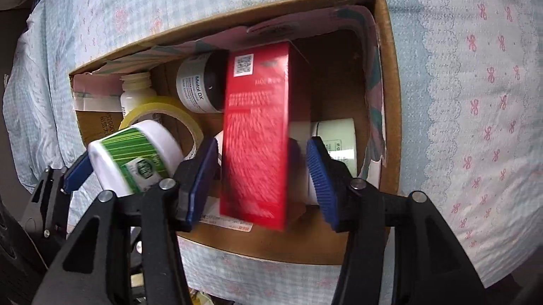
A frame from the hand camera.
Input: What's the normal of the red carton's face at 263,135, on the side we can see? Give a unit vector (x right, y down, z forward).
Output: [-0.34, 0.12, -0.93]
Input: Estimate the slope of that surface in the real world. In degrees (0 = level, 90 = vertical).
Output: 19 degrees
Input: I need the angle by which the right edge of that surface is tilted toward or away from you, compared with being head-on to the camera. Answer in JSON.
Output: {"direction": "toward", "degrees": 22}
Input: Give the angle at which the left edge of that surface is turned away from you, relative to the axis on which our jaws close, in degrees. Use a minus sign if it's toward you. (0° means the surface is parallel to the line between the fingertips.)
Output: 23
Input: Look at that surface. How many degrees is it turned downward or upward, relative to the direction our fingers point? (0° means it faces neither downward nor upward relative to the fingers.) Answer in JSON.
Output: {"direction": "up", "degrees": 25}
